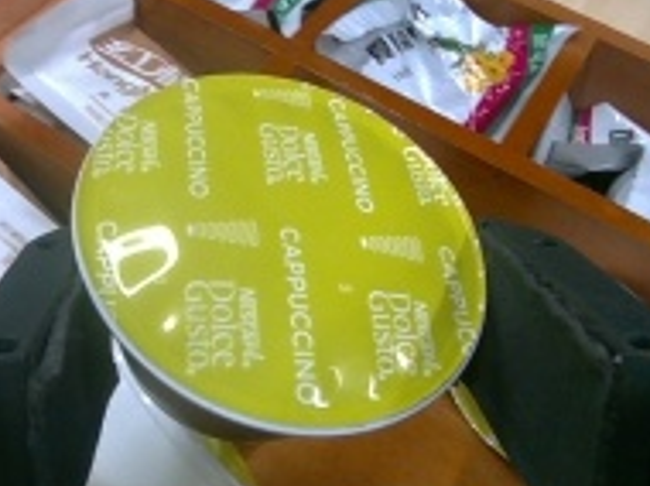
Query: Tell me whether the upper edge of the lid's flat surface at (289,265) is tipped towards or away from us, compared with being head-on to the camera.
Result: Away from us
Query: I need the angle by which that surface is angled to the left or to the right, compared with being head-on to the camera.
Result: To the right by 13°
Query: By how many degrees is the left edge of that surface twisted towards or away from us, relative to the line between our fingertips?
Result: Towards us by 7°
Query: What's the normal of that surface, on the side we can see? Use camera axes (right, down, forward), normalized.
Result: (0.23, -0.52, -0.82)
